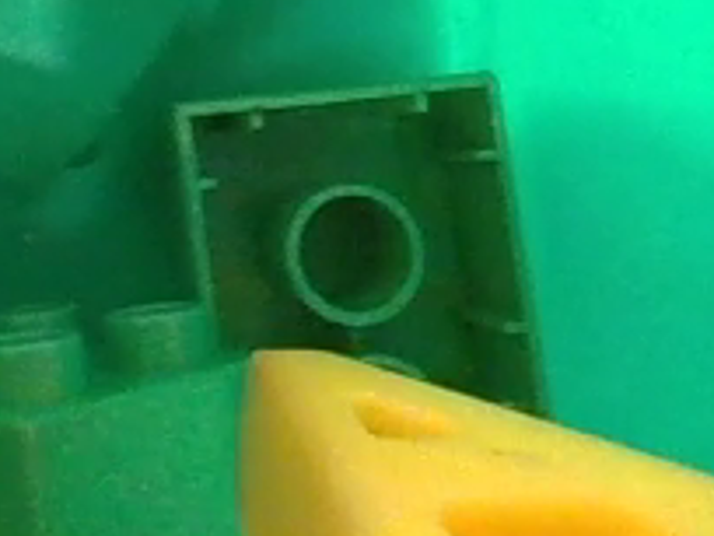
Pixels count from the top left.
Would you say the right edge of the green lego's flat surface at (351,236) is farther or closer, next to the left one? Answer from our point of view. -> Farther.
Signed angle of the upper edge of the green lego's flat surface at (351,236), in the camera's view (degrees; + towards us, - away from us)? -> 3
